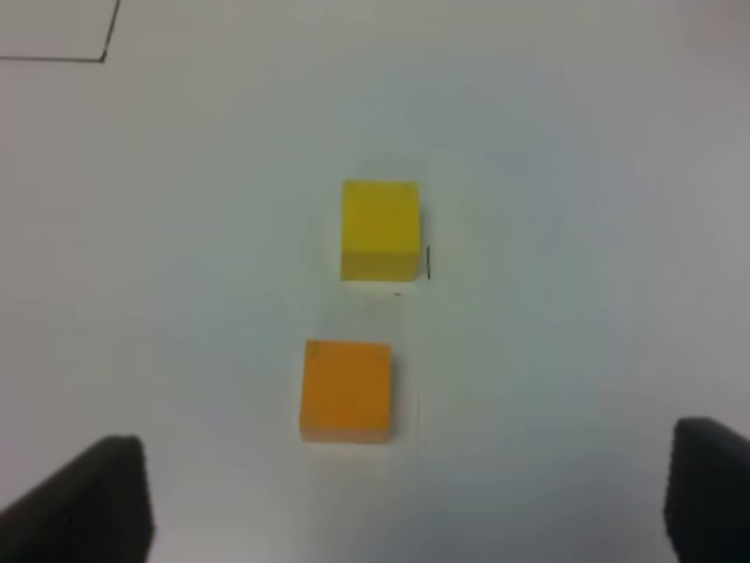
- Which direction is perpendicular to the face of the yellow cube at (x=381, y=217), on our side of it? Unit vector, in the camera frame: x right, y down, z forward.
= (0.08, -0.40, -0.91)
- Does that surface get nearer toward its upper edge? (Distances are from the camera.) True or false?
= False
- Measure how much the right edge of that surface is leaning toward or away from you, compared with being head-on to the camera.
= Away from me by 6°
